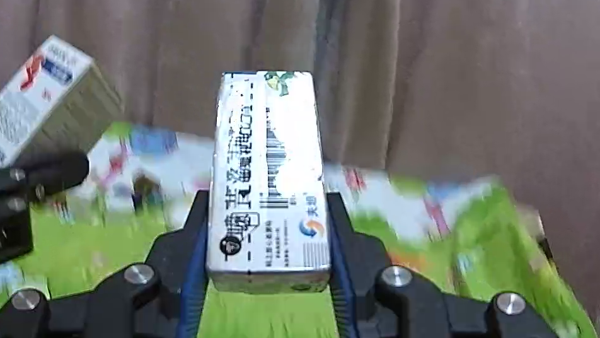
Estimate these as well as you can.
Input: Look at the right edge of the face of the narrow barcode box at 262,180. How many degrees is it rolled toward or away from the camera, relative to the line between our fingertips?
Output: 0°.
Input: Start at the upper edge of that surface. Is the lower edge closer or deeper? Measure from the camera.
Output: Closer.
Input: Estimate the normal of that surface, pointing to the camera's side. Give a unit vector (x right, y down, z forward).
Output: (0.07, -0.50, -0.86)
